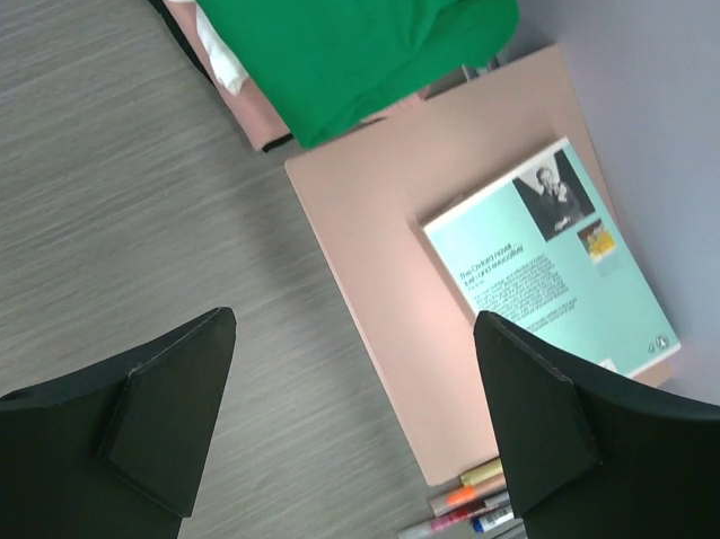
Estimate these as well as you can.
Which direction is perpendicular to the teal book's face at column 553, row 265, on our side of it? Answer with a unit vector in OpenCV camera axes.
x=0.02, y=0.15, z=-0.99
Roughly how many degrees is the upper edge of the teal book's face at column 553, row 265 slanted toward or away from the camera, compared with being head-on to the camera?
Toward the camera by 9 deg.
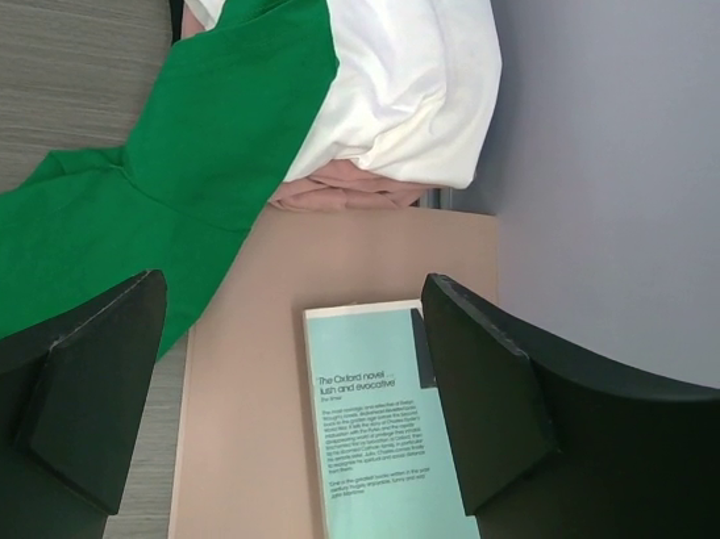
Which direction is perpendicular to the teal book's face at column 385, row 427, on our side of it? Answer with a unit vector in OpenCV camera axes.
x=0.26, y=-0.11, z=-0.96
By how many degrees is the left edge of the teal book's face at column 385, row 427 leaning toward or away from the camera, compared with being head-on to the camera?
Toward the camera by 18 deg.
